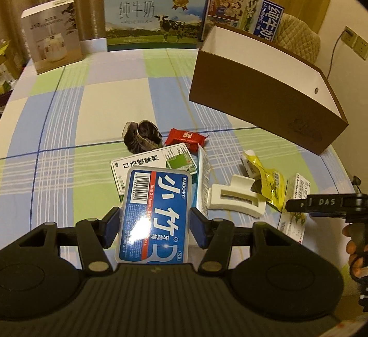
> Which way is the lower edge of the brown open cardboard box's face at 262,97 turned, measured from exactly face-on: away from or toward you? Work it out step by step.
Normal (right, down, forward): (-0.30, 0.81, -0.50)
Result: Away
